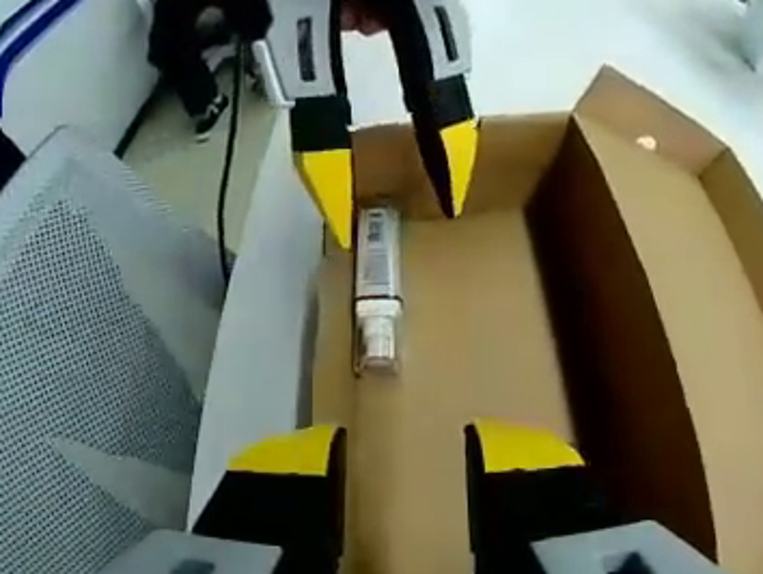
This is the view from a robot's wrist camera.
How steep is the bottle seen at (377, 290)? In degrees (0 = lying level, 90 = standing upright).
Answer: 5 degrees
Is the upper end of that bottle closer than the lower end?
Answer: No
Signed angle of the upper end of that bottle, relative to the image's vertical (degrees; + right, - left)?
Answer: 0
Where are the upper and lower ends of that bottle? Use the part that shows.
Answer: (377, 207) and (377, 372)
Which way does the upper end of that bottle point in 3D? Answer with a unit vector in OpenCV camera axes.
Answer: x=0.00, y=-0.89, z=0.46
